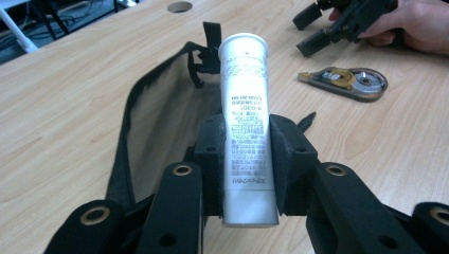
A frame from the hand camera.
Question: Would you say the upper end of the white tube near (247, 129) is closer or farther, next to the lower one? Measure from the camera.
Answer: farther

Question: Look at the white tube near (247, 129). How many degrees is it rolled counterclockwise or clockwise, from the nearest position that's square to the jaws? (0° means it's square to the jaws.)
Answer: 0°

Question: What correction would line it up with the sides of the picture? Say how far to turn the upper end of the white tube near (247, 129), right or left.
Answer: turn it right by 3°

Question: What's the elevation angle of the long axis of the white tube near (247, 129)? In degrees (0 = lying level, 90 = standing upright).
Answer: 14°

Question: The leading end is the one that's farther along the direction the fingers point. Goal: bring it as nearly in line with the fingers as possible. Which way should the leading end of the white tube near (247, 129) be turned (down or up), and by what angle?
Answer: turn it down by 49°

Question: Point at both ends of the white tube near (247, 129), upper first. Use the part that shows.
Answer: (242, 33) and (251, 226)

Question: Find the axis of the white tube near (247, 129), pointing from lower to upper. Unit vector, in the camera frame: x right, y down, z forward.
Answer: x=-0.01, y=-0.92, z=0.40

